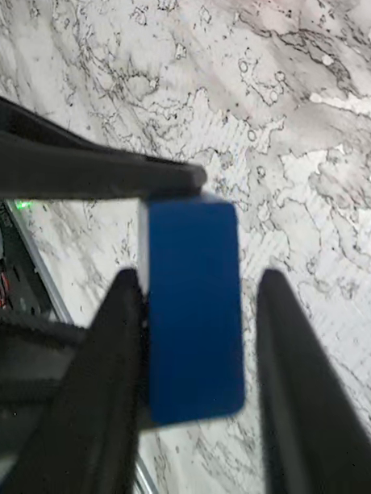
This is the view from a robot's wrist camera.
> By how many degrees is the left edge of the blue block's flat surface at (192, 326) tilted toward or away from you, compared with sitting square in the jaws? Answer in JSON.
{"direction": "toward", "degrees": 3}
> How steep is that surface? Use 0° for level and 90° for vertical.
55°
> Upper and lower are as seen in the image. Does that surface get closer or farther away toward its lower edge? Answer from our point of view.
Farther away
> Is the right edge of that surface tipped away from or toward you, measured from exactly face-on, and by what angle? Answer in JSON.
{"direction": "away", "degrees": 3}
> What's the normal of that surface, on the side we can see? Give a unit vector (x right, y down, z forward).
(0.04, 0.15, -0.99)
